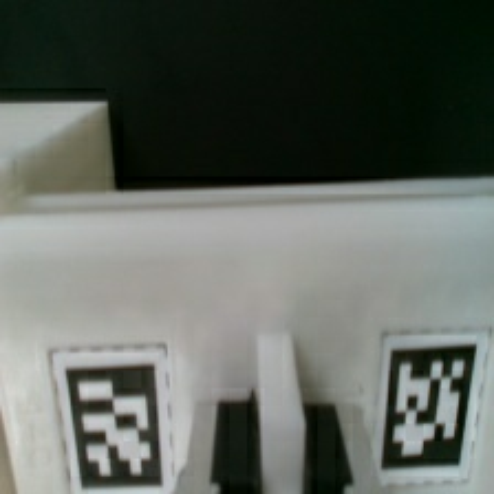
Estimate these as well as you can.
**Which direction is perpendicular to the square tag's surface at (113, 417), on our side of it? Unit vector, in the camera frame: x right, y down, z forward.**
(0.02, 0.36, -0.93)

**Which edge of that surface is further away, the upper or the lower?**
lower

